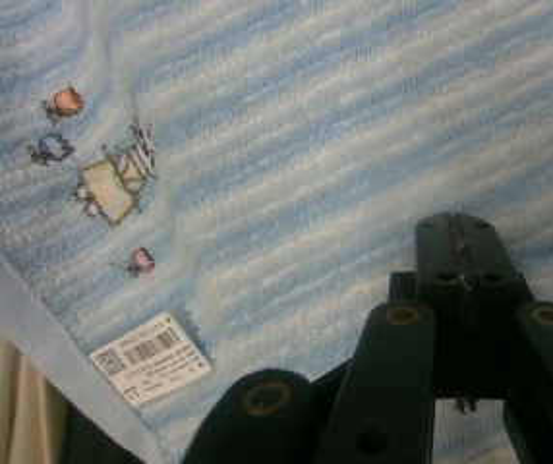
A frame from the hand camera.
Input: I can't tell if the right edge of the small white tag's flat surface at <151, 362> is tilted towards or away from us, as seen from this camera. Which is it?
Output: Towards
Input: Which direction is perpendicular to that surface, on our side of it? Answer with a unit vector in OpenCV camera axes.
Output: x=-0.35, y=-0.01, z=-0.94
